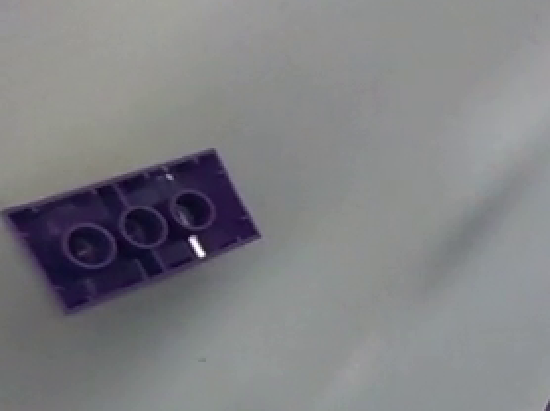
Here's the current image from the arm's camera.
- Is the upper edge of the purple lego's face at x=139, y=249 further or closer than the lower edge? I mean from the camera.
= further
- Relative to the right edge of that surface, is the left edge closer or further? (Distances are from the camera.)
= closer
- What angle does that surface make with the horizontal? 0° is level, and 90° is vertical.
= 1 degree
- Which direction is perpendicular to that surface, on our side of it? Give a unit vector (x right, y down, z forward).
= x=0.40, y=-0.25, z=-0.88
